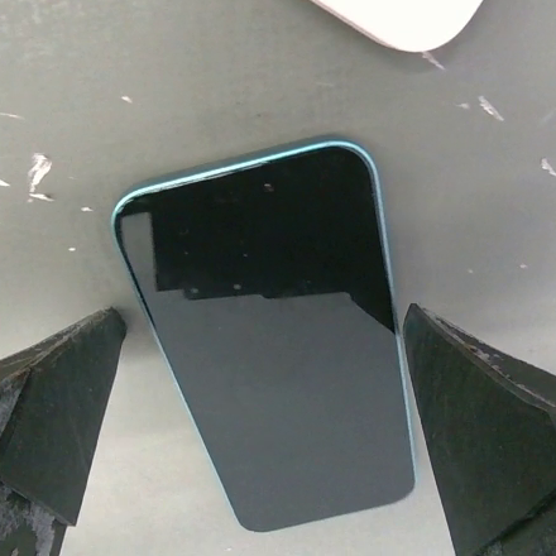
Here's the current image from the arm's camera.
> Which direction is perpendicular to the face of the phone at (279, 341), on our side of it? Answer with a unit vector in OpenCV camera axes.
[0.11, 0.49, -0.86]
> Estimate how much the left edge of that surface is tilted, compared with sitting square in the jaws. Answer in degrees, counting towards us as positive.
5
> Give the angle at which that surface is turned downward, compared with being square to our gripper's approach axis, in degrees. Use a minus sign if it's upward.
-23
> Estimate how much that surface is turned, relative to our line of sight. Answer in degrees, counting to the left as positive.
-8
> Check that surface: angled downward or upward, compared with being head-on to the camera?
downward
